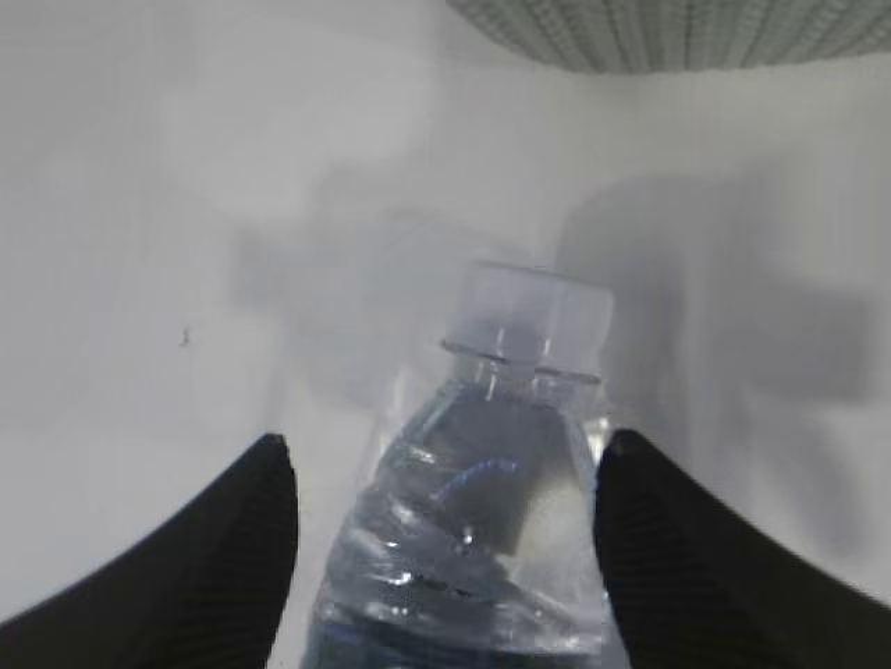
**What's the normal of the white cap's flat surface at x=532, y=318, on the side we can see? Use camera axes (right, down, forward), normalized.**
x=-0.28, y=-0.01, z=-0.96

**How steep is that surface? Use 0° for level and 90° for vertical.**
3 degrees.

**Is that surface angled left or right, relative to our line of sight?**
Left.

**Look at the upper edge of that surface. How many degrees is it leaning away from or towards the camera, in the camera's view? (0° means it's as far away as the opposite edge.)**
Away by 2 degrees.

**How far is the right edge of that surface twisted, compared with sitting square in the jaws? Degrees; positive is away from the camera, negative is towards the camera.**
-18

